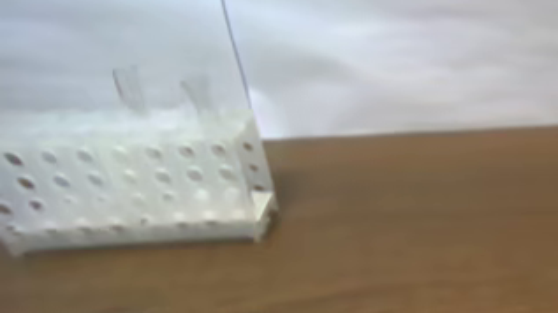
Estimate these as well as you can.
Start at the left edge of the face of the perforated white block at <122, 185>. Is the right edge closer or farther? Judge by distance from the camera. closer
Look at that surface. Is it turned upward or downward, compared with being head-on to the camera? down
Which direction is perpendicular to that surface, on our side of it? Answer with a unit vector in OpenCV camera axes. (-0.30, 0.39, -0.87)
